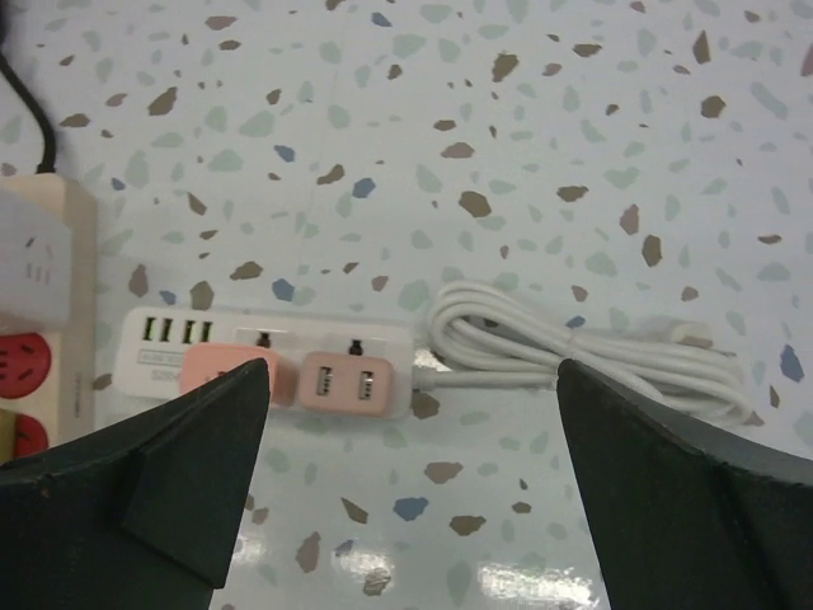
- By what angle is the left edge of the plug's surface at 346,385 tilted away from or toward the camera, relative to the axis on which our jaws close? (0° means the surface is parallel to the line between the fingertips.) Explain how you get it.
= Normal (right, down, forward): x=-0.12, y=-0.21, z=-0.97
Line between the fingertips: x=1.00, y=0.00, z=-0.02
Result: Away by 6 deg
